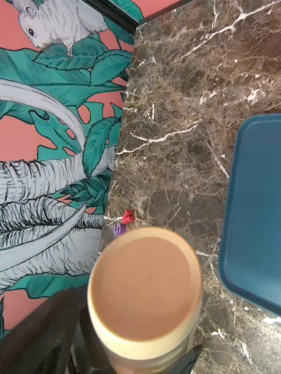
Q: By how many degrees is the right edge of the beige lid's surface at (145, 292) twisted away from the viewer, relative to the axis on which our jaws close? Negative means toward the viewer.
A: 6
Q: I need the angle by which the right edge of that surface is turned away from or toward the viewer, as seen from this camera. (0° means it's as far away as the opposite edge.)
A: toward by 3°
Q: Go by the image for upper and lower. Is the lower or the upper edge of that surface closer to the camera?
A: lower
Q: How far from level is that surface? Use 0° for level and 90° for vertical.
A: 55°
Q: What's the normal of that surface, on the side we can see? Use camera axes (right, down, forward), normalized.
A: x=-0.05, y=-0.69, z=-0.72
